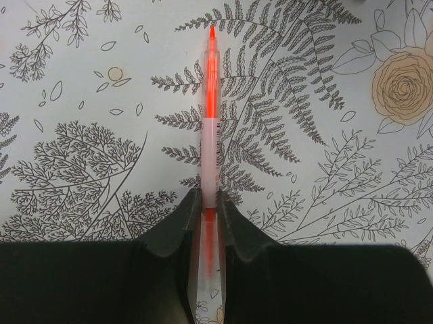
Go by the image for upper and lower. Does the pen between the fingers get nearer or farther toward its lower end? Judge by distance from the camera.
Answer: Farther
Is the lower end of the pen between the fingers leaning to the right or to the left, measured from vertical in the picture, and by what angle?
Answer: To the left by 1°
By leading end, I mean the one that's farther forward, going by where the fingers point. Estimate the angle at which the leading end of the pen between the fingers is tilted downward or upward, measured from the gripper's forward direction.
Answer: Upward by 51°
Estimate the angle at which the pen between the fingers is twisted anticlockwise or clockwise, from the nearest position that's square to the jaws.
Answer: Clockwise by 1°
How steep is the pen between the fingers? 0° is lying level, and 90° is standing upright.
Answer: 0°
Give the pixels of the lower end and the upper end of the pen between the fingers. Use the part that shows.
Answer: (208, 277) and (212, 25)
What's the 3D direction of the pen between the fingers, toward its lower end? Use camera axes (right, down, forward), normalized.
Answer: [-0.02, 0.98, 0.18]
